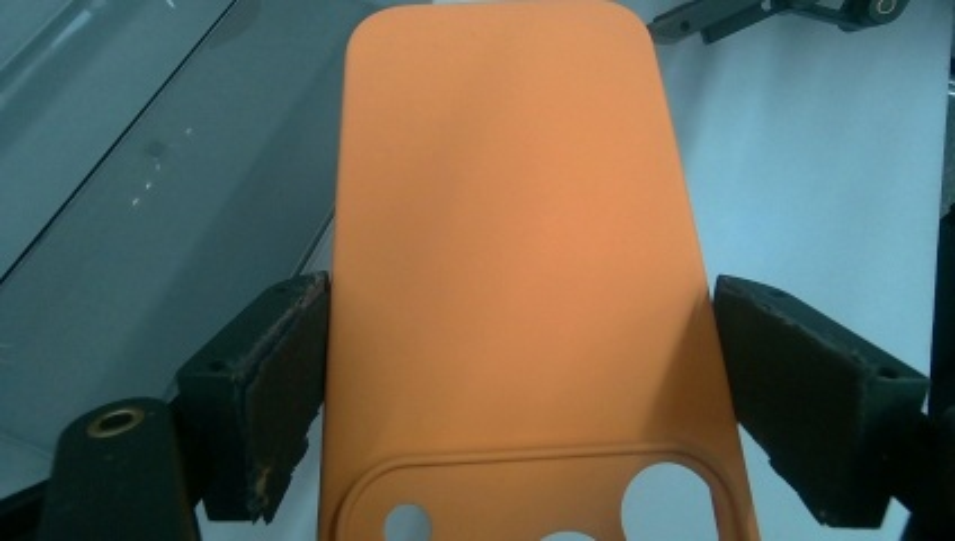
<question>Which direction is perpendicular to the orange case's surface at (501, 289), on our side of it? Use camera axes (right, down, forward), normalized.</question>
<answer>(0.01, -0.30, -0.95)</answer>
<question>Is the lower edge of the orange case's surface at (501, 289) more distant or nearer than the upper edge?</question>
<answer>nearer</answer>
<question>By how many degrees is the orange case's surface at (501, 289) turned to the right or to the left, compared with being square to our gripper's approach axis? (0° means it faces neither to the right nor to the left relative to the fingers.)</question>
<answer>right by 1 degree</answer>
